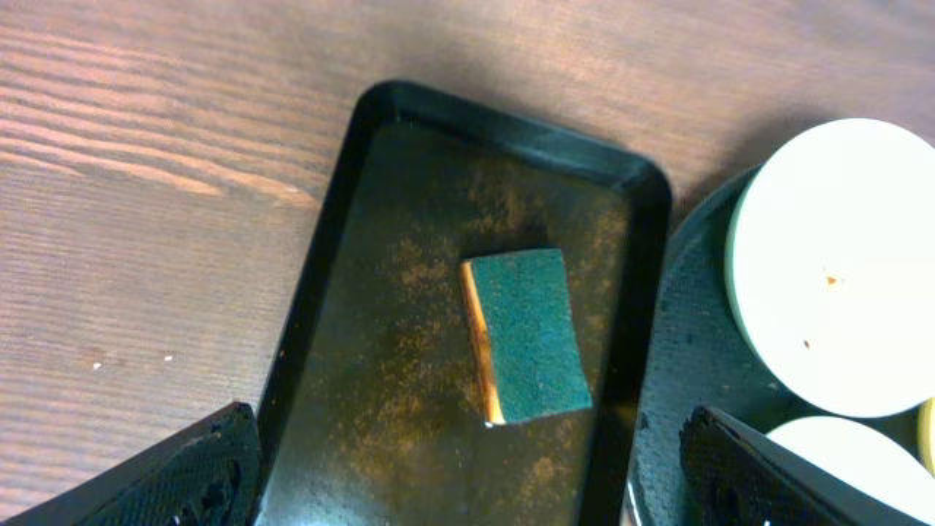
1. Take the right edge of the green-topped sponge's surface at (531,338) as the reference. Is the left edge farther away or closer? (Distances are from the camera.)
closer
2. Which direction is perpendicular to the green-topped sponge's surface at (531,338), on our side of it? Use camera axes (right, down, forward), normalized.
[0.14, -0.19, -0.97]
